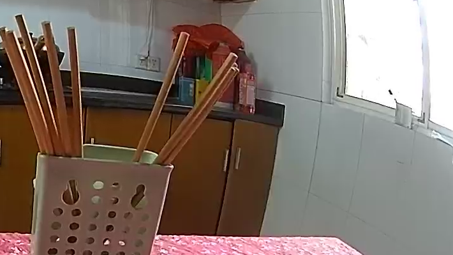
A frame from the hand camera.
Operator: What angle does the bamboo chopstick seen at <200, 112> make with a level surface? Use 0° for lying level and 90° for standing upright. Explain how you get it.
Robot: Ends: lower <159, 166>; upper <237, 58>
Axis, upper to lower (right, down, forward): [-0.64, 0.76, 0.11]
Up: [0.19, -0.98, -0.07]
Result: 61 degrees.
